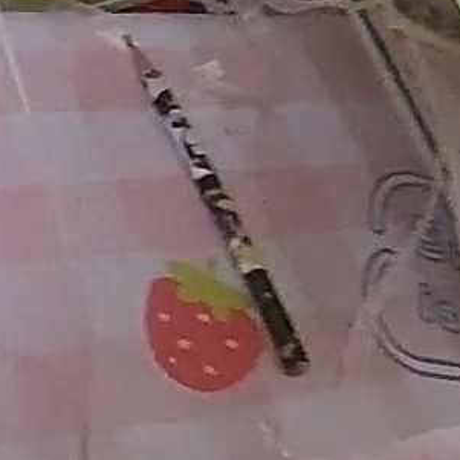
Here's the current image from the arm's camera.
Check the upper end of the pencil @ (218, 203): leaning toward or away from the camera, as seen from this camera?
Away from the camera.
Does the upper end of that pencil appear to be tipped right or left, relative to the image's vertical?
Left.
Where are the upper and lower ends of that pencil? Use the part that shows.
(126, 37) and (299, 374)
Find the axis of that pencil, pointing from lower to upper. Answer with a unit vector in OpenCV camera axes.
[-0.44, -0.78, 0.45]
